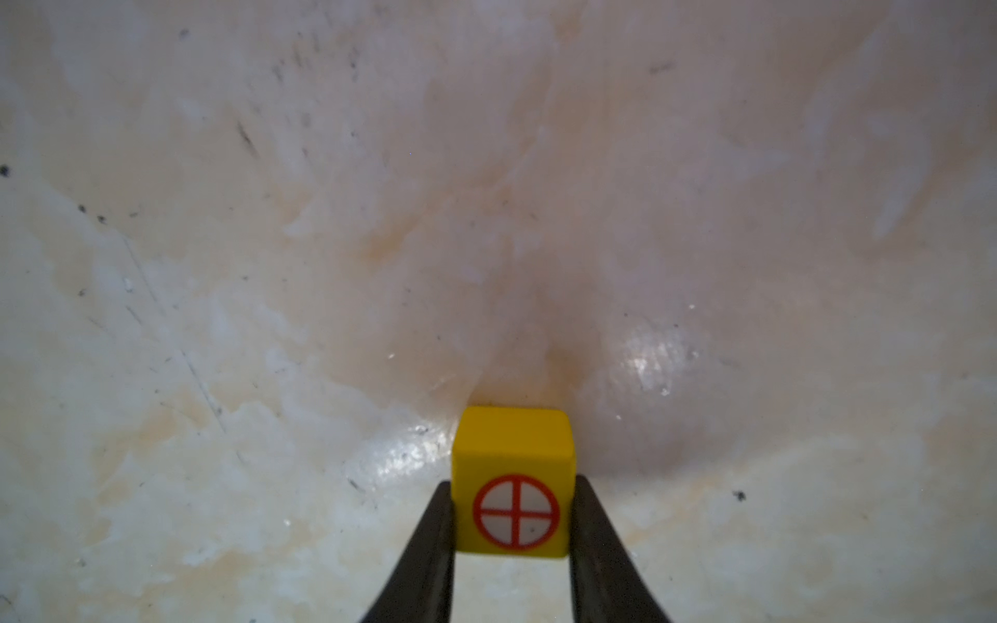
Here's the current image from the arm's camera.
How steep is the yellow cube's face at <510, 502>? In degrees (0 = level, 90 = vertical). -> 8 degrees
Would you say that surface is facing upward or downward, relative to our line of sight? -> downward
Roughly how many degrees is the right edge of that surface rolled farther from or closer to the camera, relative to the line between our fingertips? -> closer to the camera by 4 degrees
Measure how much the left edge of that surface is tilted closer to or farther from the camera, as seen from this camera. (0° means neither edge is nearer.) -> farther from the camera by 3 degrees
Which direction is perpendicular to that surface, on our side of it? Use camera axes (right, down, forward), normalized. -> (-0.07, 0.14, -0.99)
